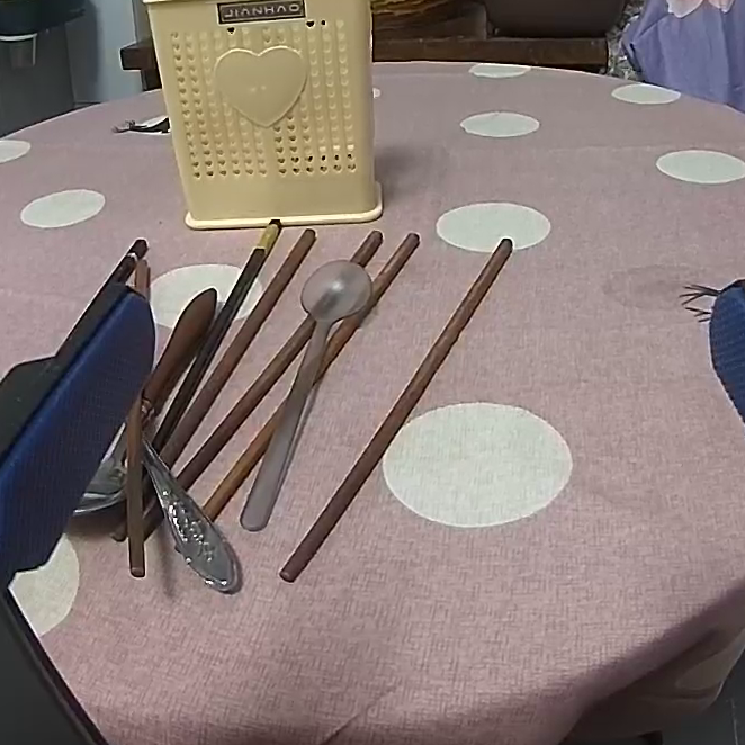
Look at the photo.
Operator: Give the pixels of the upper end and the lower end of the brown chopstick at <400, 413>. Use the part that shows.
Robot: <508, 239> and <285, 579>
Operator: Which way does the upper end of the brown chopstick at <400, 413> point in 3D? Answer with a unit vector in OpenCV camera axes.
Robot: [0.44, -0.60, 0.67]
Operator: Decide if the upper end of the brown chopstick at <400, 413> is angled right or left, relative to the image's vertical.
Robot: Right
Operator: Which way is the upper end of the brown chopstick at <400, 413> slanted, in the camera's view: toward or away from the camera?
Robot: Away from the camera
